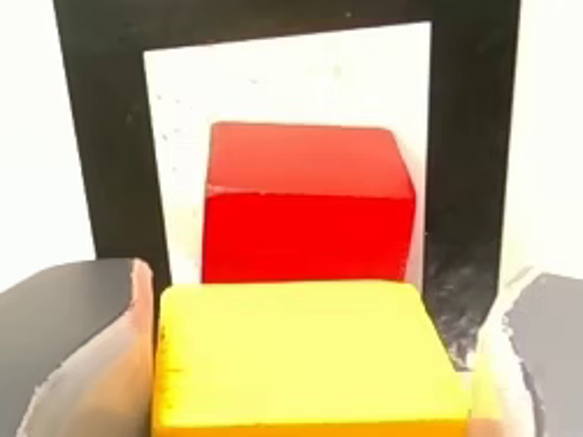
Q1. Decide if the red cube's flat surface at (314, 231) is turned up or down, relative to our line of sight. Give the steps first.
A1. Normal (right, down, forward): (0.04, 0.40, -0.91)
Result: Down.

